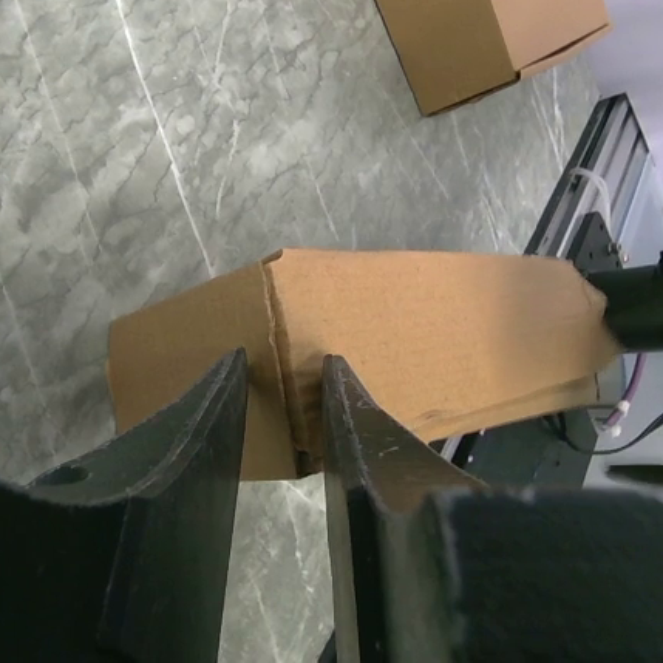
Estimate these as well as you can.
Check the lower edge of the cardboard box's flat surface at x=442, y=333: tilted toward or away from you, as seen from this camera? Toward.
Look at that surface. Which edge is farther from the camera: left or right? Right.
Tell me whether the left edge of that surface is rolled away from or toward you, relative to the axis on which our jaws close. Toward.
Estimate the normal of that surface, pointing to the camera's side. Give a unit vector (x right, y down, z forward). [0.65, -0.24, -0.72]
